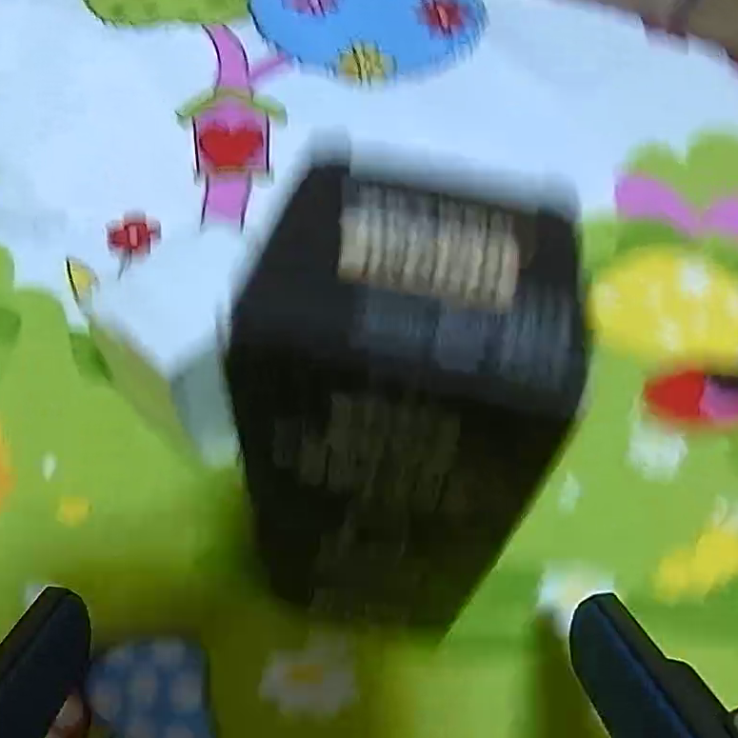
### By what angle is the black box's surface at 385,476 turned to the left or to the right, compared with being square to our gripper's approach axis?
left by 19°

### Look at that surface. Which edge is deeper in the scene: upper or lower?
lower

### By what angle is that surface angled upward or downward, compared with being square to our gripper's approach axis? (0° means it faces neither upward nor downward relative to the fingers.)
down by 39°

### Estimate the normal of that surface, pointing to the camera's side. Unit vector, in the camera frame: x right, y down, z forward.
(-0.21, 0.73, -0.65)

